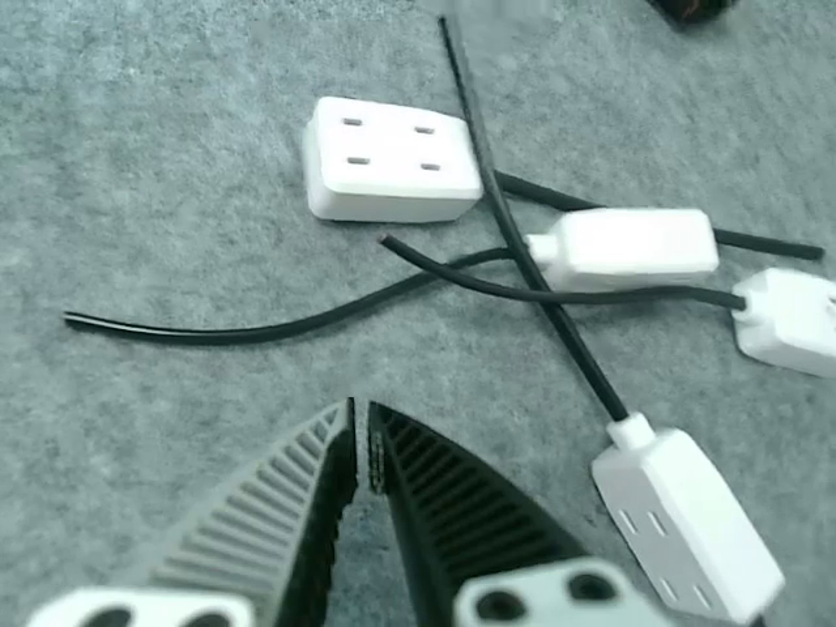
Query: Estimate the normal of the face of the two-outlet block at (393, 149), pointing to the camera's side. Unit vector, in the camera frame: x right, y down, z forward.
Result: [0.39, -0.26, -0.88]
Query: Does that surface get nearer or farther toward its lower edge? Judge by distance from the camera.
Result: Nearer
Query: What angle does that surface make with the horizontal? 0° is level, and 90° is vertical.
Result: 5°
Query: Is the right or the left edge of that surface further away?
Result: The right edge
